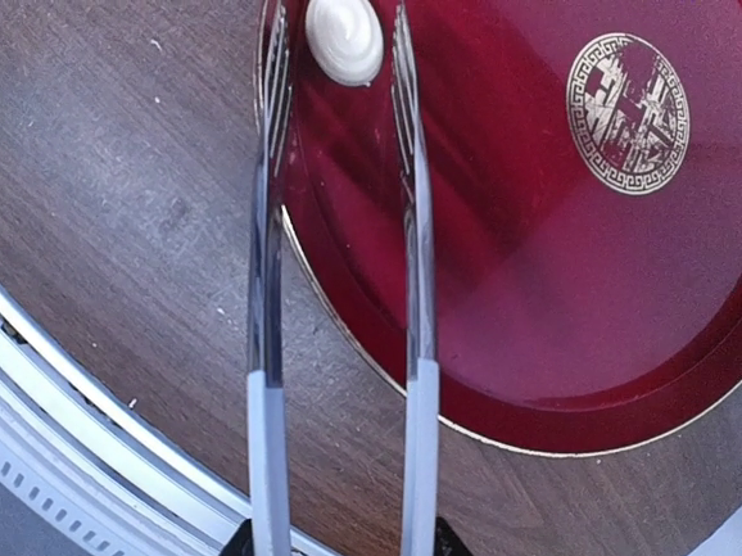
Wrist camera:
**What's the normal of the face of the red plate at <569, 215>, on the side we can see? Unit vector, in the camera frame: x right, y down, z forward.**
x=0.07, y=0.27, z=-0.96

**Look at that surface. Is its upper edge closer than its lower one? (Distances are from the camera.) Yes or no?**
Yes

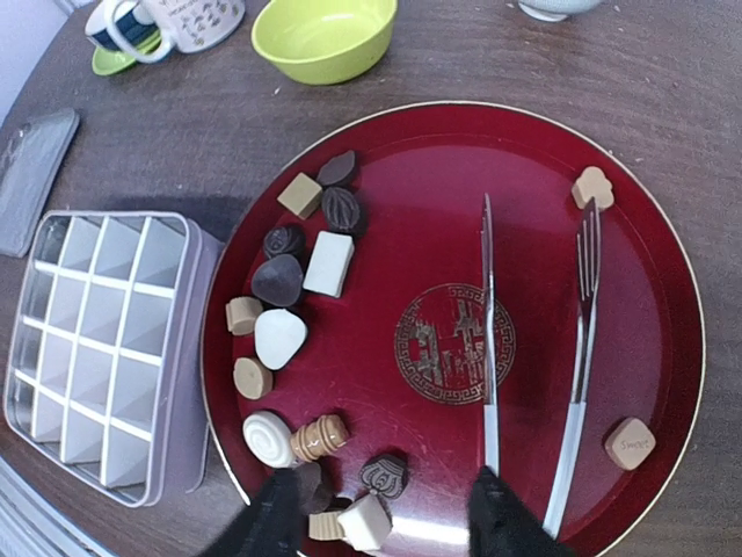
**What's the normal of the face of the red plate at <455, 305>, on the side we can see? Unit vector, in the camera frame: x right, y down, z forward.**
x=-0.18, y=-0.25, z=-0.95

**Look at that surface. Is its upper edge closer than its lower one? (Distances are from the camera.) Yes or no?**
No

